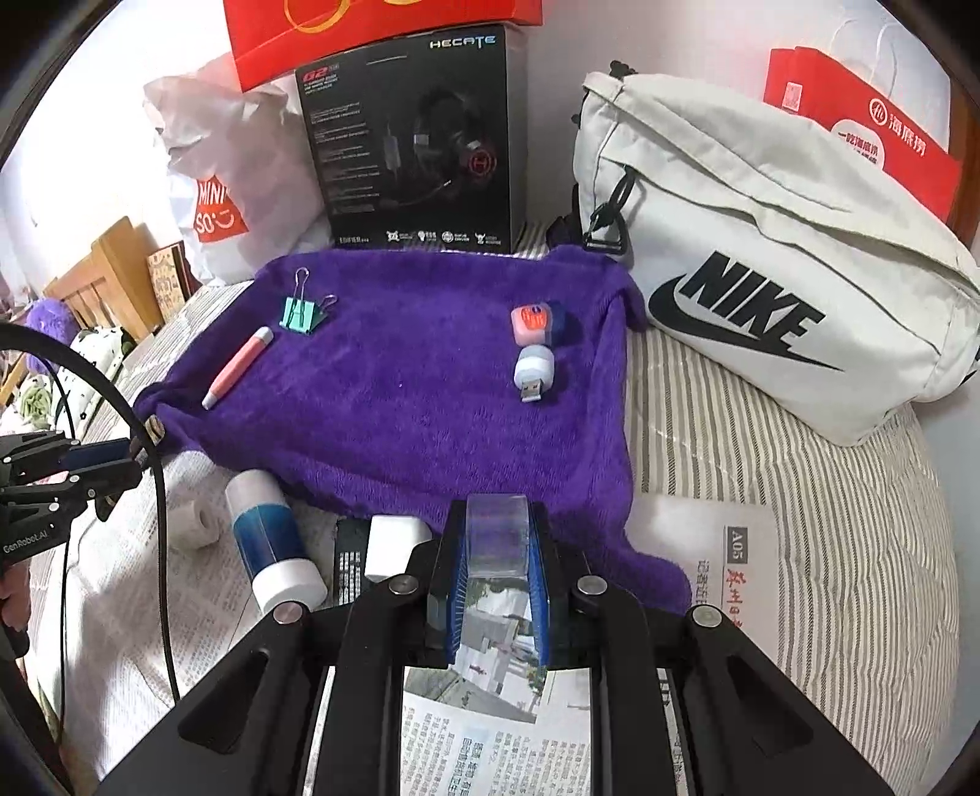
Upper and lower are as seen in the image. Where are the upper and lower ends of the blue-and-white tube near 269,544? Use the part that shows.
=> 245,471 and 300,615
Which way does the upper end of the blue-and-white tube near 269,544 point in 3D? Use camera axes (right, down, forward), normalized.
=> [-0.60, -0.60, 0.53]
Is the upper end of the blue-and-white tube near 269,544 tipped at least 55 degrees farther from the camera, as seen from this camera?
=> no
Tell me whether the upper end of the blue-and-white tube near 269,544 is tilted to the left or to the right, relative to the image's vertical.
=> to the left
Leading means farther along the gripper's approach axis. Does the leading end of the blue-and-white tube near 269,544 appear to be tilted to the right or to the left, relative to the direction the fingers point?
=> to the left
